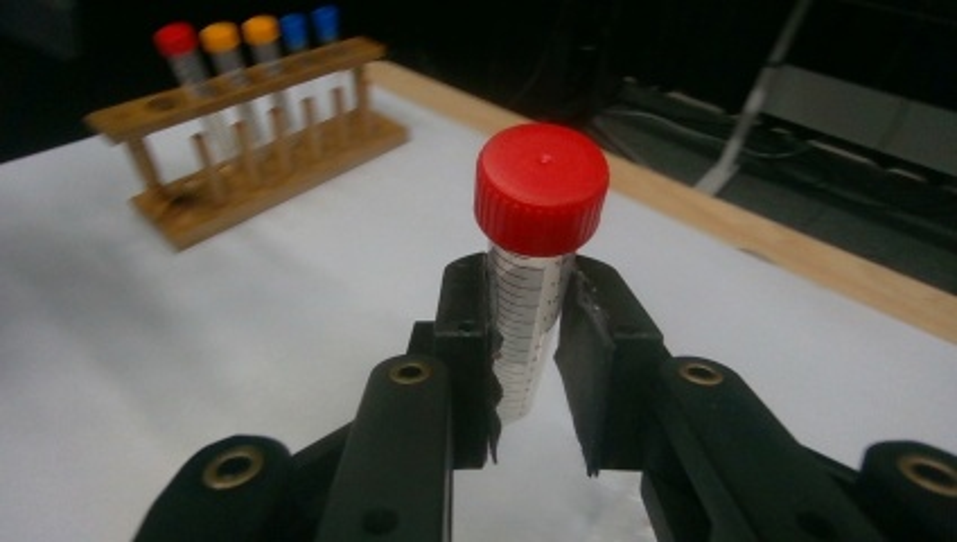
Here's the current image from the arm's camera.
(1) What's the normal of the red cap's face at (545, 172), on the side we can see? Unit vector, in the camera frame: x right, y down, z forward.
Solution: x=0.05, y=-0.50, z=-0.86
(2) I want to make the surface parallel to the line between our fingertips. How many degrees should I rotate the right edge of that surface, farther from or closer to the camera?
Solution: Turn it closer to the camera by 2°
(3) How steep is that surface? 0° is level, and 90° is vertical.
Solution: 16°
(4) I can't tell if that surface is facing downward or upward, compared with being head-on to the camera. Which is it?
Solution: Up
